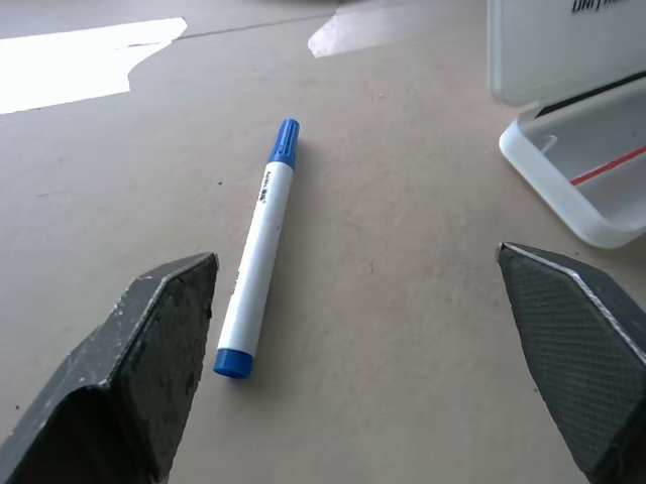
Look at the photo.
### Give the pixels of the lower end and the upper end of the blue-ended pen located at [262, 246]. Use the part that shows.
[230, 377] and [293, 119]

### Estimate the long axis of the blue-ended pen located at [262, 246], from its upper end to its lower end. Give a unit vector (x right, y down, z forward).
x=-0.12, y=0.83, z=-0.55

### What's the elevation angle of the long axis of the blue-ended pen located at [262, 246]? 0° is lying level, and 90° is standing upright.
1 deg

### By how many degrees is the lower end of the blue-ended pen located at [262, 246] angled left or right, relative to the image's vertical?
14 deg left

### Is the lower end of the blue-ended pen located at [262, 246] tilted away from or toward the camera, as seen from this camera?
Toward

